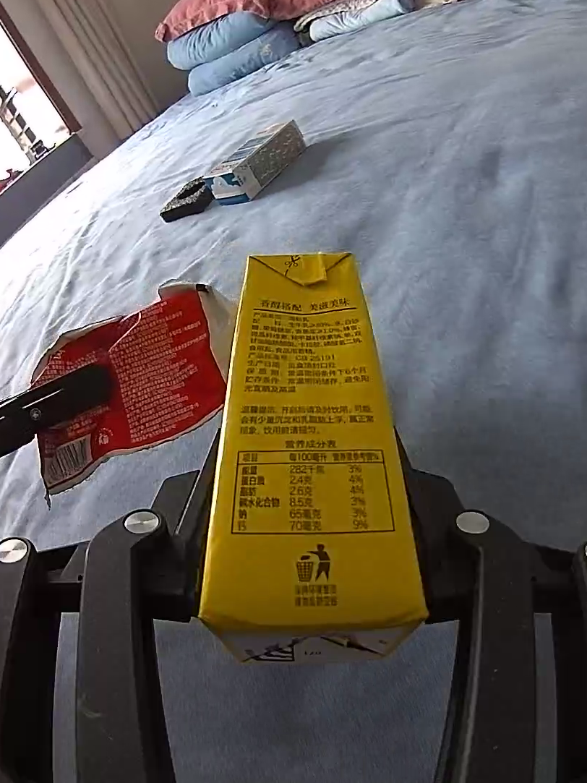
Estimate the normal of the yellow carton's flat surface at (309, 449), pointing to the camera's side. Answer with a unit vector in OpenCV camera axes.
(-0.02, -0.68, -0.73)
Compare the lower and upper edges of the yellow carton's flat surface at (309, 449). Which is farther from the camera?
the upper edge
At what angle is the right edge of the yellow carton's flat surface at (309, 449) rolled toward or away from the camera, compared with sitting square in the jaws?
1 deg toward the camera
